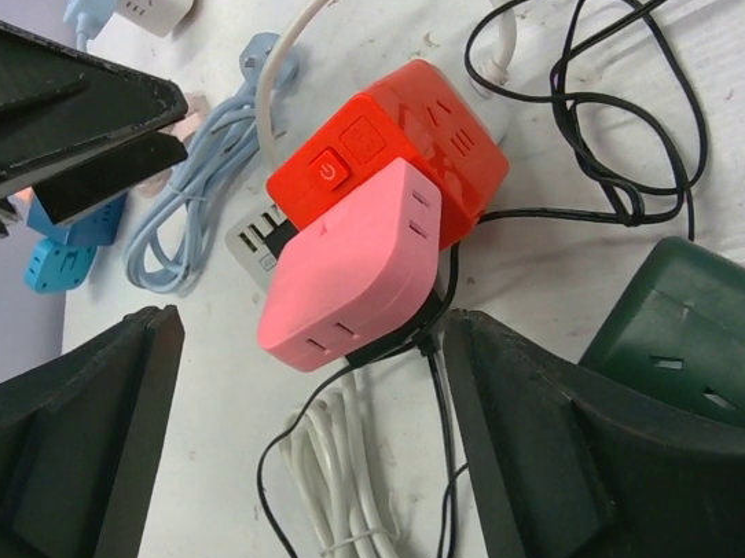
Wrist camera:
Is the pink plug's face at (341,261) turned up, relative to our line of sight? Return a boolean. true
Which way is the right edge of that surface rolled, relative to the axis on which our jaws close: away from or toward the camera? toward
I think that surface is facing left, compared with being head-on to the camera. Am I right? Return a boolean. true
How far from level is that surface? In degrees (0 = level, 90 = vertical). 25 deg
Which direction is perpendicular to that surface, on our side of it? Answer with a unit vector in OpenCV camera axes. (-0.69, -0.50, -0.53)
